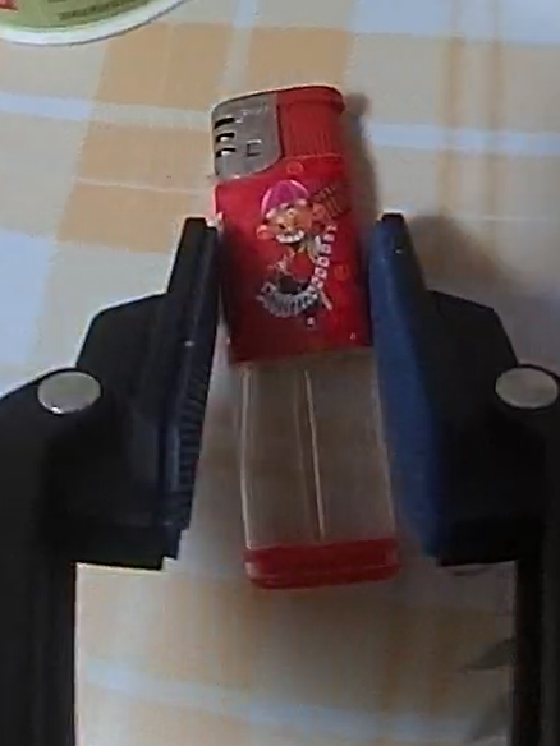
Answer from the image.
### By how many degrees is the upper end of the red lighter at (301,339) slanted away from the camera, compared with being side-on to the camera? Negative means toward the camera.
8

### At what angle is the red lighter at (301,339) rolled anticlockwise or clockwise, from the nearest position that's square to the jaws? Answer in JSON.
{"direction": "anticlockwise", "degrees": 9}

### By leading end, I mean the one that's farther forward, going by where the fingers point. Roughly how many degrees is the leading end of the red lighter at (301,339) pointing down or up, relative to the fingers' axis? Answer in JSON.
{"direction": "up", "degrees": 47}

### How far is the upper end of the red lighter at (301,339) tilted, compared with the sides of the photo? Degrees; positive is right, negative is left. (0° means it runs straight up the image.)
-7

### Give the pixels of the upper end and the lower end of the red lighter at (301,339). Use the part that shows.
(271,90) and (332,584)

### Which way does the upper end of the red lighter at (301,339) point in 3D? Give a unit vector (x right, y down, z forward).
[-0.11, -0.99, 0.09]

